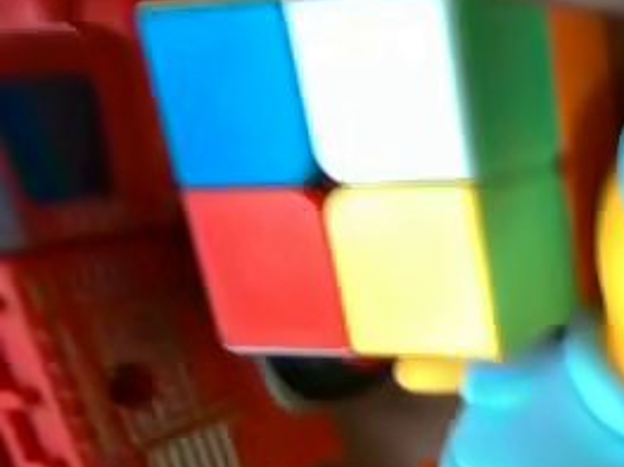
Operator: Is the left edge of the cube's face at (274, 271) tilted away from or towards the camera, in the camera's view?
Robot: away from the camera
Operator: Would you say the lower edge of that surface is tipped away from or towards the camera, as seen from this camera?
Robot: away from the camera
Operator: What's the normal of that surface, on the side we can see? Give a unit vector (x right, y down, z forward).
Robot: (-0.64, 0.19, -0.74)
